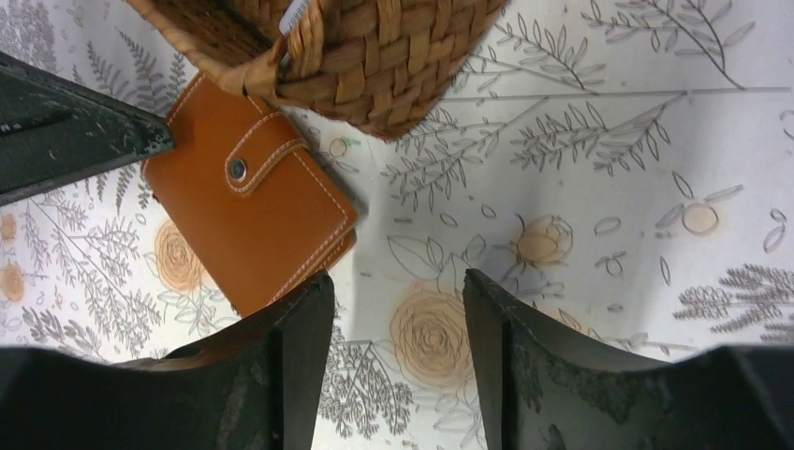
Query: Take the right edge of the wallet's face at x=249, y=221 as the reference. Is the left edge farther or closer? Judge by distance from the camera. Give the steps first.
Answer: Normal (right, down, forward): x=-0.40, y=0.07, z=-0.92
Result: Farther.
